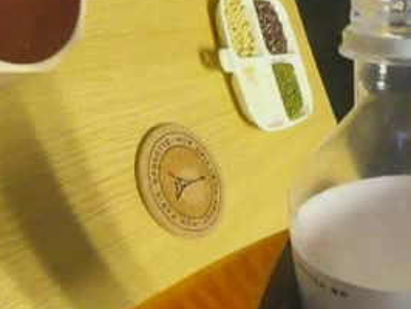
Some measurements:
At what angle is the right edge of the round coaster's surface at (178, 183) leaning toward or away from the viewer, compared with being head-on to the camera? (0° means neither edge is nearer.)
47 deg away from the viewer.
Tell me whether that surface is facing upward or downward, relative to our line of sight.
Upward.
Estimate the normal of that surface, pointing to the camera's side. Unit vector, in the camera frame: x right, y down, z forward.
x=0.75, y=-0.26, z=-0.60
